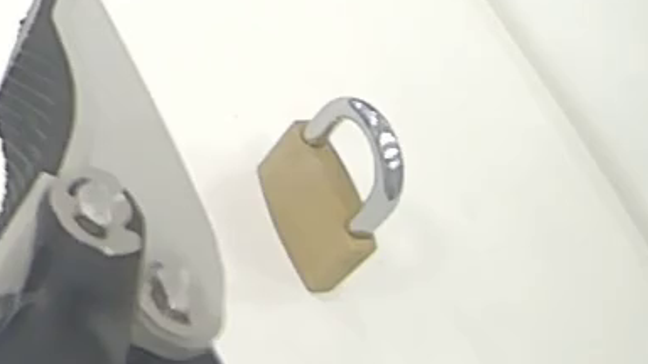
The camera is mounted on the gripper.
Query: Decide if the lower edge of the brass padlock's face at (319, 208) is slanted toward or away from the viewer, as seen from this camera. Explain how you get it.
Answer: Normal (right, down, forward): x=-0.76, y=0.14, z=-0.63
Result: away from the viewer
